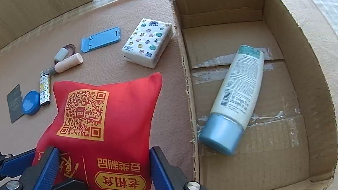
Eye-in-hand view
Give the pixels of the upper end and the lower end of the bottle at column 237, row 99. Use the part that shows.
column 252, row 47 and column 214, row 149

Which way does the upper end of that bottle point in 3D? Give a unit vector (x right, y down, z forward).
x=0.49, y=-0.80, z=0.35

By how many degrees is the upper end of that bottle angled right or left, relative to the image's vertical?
right by 20 degrees

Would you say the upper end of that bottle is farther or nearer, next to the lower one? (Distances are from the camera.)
farther

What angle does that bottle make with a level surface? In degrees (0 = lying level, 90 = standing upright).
3 degrees

